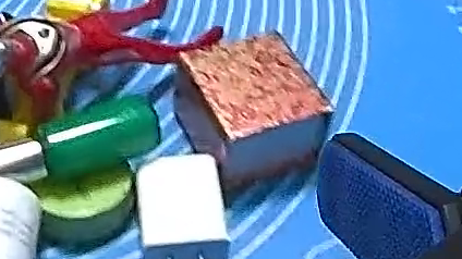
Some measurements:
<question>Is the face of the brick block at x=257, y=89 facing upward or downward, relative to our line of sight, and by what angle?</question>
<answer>45 degrees up</answer>
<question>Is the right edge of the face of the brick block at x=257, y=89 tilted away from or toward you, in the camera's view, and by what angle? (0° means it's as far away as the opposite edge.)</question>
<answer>7 degrees away</answer>
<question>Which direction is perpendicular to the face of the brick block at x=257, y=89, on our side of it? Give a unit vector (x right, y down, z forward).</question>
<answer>(0.06, -0.67, -0.74)</answer>
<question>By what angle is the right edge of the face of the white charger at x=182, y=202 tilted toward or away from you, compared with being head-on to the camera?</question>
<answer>2 degrees away</answer>
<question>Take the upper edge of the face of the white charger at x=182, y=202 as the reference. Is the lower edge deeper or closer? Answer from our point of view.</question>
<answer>closer</answer>
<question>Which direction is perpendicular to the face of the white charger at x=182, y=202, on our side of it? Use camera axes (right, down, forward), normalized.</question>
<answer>(0.07, -0.67, -0.74)</answer>
